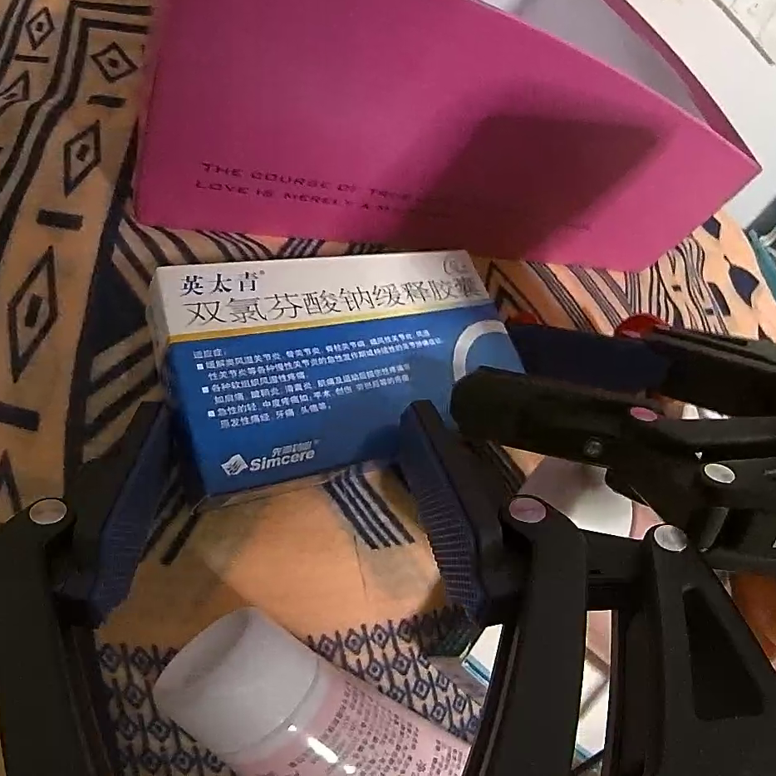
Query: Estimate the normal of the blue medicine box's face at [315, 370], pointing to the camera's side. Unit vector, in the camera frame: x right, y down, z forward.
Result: x=0.44, y=-0.35, z=-0.83
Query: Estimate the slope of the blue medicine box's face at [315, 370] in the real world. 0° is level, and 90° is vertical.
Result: 4 deg.
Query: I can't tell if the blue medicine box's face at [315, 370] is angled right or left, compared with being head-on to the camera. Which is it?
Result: Right.
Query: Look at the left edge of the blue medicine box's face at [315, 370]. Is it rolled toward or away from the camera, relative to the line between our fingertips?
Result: Toward.
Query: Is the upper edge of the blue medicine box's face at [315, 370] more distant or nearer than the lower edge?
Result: More distant.
